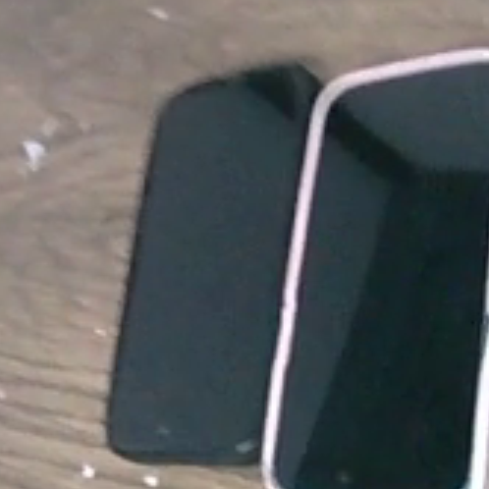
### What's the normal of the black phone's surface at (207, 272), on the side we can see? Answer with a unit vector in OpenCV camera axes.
[-0.59, -0.35, -0.73]

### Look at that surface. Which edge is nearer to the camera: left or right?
the right edge

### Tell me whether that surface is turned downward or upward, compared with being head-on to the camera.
upward

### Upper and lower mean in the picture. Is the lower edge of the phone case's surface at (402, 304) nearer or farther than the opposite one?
nearer

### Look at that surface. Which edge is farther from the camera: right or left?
the left edge

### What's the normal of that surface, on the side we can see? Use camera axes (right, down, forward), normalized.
[-0.58, -0.34, -0.74]

